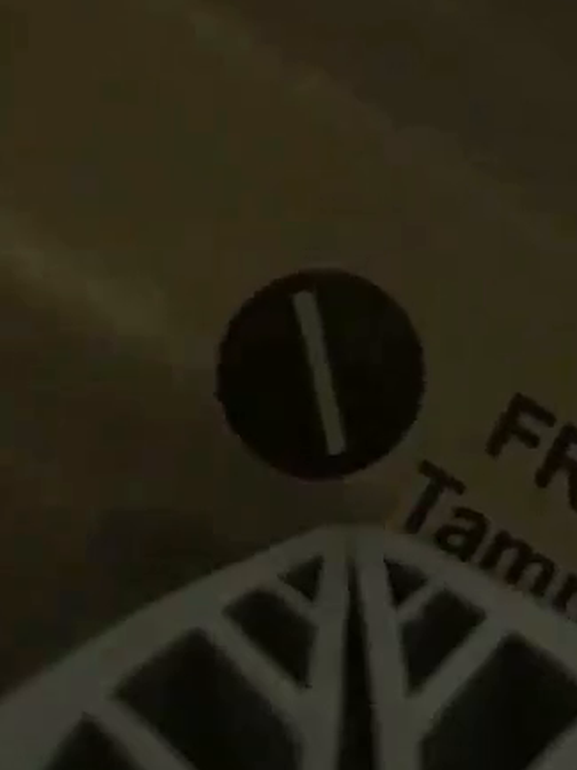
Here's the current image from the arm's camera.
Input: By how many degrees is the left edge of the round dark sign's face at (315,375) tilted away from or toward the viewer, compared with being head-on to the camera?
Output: 7 degrees toward the viewer
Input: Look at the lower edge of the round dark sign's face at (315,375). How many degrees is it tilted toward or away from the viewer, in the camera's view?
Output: 5 degrees toward the viewer
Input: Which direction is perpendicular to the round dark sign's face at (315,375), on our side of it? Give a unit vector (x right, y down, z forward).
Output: [0.10, -0.09, -0.99]
